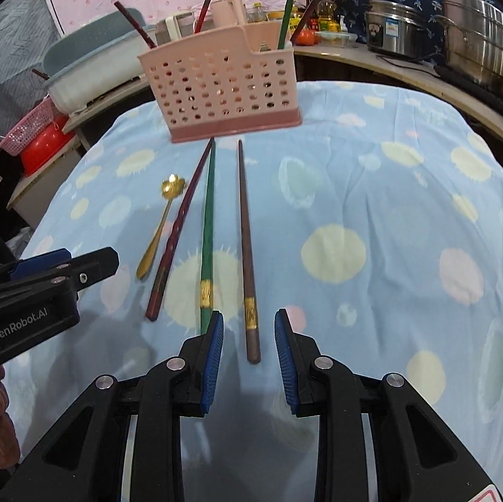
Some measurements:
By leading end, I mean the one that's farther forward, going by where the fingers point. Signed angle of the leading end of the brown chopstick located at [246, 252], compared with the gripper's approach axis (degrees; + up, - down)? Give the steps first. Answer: Ends: upper [240, 140]; lower [254, 364]
Axis, lower to upper (right, down, forward): x=-0.06, y=-0.80, z=0.59
Fingers: x=-0.01, y=-0.22, z=0.98
Result: 41
